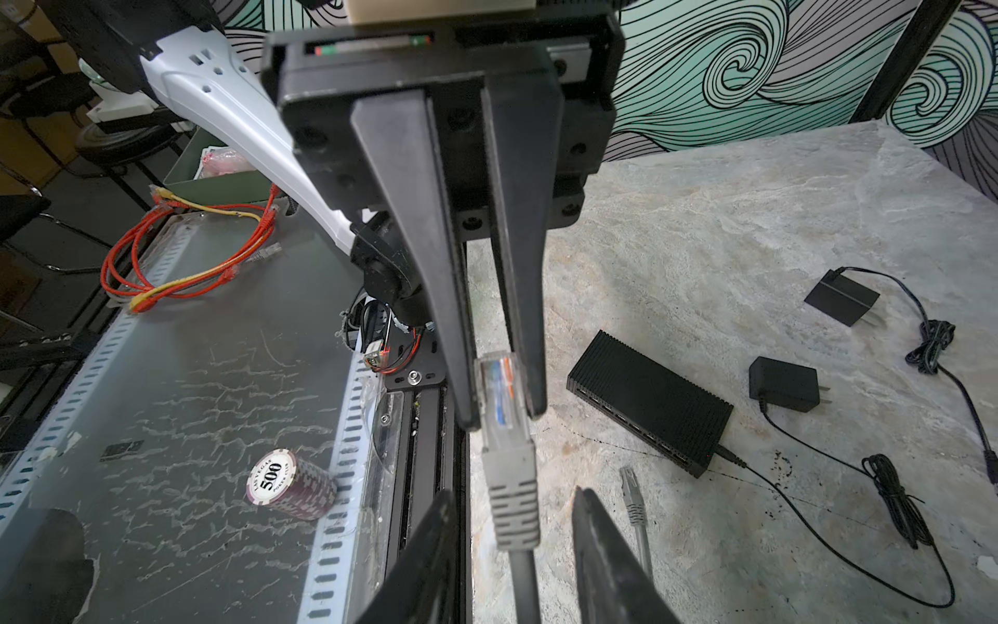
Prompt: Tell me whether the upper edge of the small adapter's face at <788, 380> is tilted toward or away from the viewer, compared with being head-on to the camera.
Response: Away

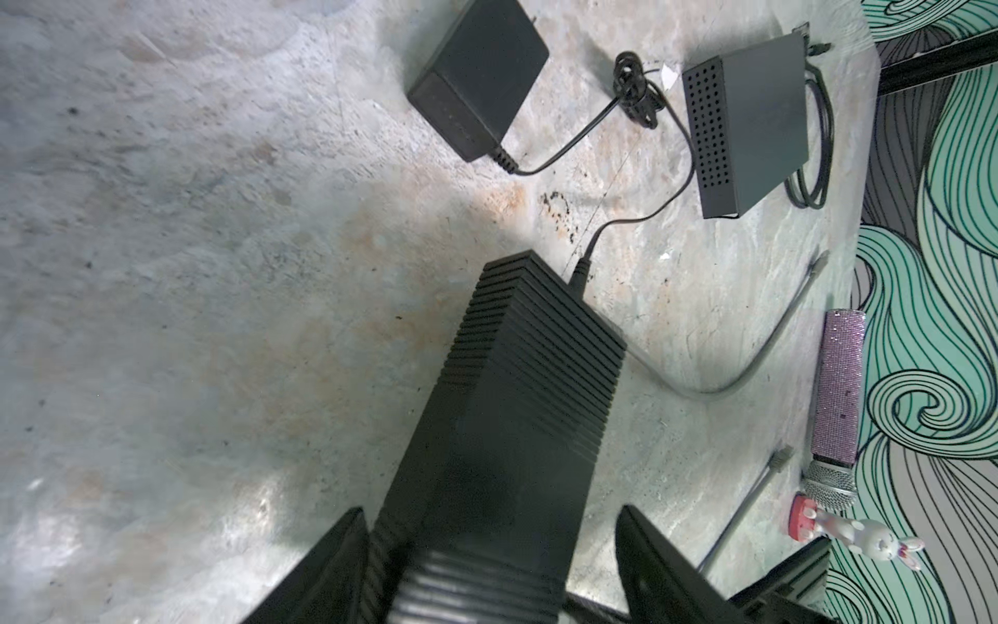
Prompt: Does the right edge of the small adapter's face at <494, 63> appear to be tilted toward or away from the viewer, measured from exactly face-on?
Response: Away

